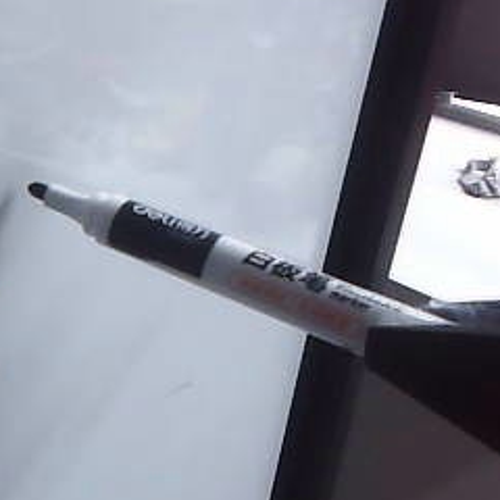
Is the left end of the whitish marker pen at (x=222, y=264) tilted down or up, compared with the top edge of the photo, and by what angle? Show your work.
Ends: left (x=29, y=187); right (x=433, y=348)
Result: up by 22°
